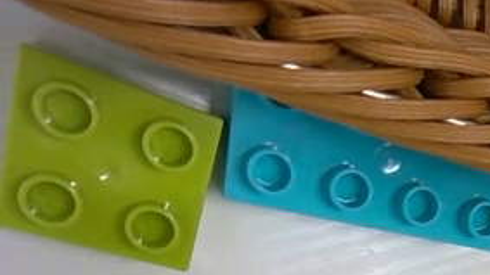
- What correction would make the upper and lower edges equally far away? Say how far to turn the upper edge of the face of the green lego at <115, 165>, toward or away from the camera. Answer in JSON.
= {"turn": "away", "degrees": 8}
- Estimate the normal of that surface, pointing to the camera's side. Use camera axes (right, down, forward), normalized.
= x=0.06, y=0.09, z=-0.99
